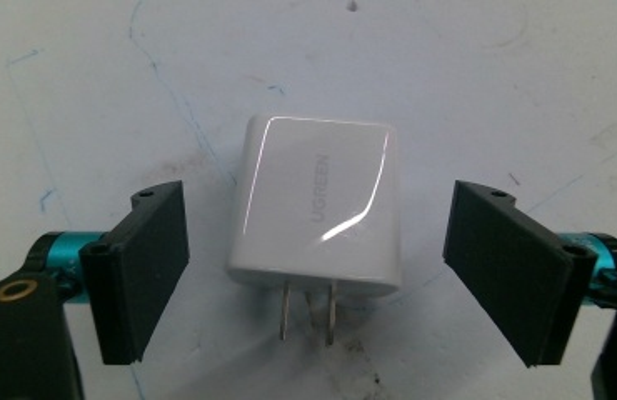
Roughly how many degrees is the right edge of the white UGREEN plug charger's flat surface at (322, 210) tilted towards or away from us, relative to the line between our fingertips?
1° away
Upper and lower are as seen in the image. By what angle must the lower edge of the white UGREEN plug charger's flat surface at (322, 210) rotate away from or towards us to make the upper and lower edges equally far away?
Turn it 22° away from us
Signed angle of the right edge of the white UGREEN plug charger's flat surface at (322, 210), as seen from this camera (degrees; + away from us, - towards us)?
7
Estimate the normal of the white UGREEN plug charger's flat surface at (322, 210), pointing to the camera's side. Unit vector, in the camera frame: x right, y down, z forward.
[0.07, -0.39, -0.92]
